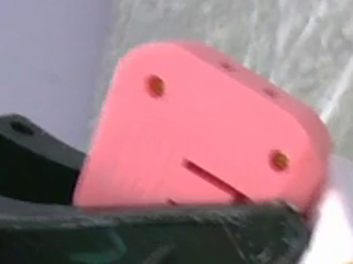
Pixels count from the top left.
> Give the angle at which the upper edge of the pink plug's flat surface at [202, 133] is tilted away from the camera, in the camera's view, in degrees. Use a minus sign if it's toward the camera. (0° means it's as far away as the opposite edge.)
-10
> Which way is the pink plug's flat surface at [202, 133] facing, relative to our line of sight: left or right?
left
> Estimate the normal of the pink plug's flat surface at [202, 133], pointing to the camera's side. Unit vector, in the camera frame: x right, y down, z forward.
(-0.39, 0.17, -0.90)
